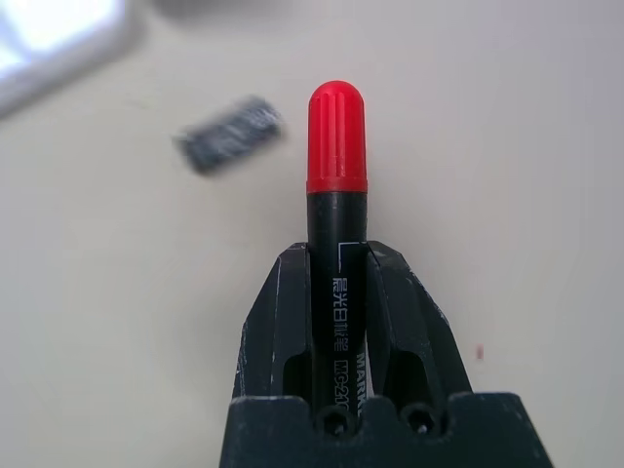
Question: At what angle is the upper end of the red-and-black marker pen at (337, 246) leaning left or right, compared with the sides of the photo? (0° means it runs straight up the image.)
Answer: 1° left.

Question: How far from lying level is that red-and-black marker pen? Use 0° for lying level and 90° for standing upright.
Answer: 3°.

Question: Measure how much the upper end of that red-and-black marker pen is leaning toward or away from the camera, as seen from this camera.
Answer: 1° away.

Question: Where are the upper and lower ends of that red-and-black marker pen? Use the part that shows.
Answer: (335, 81) and (339, 415)

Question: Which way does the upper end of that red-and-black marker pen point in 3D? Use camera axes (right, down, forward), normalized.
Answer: x=-0.01, y=-1.00, z=0.05

